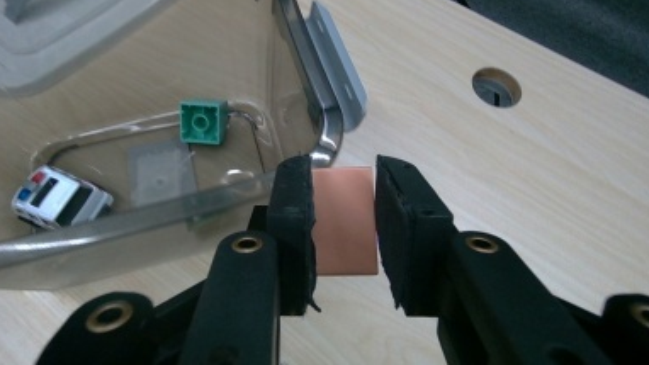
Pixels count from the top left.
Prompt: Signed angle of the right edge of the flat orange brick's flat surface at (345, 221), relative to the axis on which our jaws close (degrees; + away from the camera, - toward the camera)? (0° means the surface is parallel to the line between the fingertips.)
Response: -4

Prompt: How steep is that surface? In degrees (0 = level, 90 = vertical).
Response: 14 deg

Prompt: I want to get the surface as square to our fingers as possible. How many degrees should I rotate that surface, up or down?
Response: turn it 32 deg down

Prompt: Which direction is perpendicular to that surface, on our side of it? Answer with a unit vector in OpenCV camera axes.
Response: x=-0.03, y=-0.19, z=-0.98

